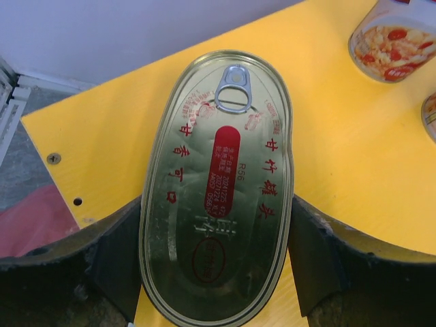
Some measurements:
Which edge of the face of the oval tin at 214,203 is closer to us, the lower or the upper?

Lower

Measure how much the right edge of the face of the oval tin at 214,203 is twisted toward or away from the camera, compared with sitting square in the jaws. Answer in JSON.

{"direction": "away", "degrees": 8}

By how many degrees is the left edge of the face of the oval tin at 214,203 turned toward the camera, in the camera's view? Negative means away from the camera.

6

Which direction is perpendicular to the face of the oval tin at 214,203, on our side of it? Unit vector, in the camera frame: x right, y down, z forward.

[0.12, -0.35, -0.93]

